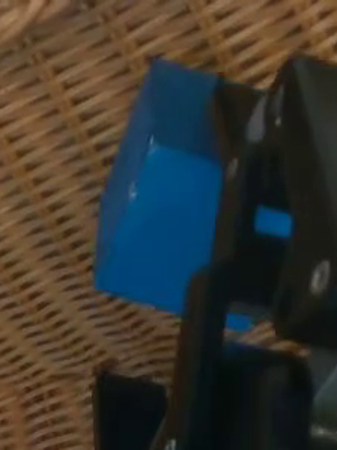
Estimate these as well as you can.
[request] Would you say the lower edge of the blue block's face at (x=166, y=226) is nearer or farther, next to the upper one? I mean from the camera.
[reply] farther
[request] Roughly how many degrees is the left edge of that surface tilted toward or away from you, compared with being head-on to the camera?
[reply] 11° away
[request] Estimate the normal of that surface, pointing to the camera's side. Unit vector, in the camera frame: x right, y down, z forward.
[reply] x=-0.16, y=0.52, z=-0.84
